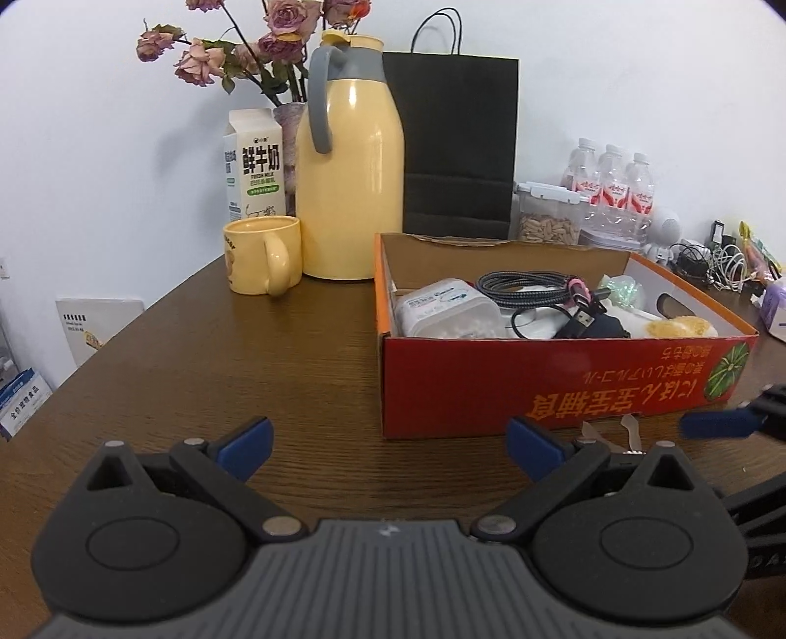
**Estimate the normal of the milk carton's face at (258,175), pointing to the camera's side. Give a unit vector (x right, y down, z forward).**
(0.65, 0.33, -0.68)

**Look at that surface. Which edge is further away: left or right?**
the right edge

